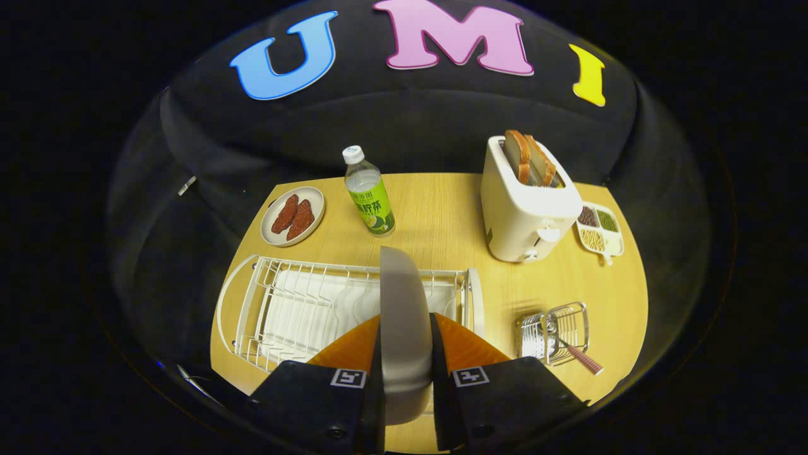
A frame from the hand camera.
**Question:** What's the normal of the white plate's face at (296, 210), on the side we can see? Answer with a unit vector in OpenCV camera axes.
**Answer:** [-0.15, -0.54, -0.83]

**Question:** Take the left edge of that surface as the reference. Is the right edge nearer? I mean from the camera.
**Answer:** yes

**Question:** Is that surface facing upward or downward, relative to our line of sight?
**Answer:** up

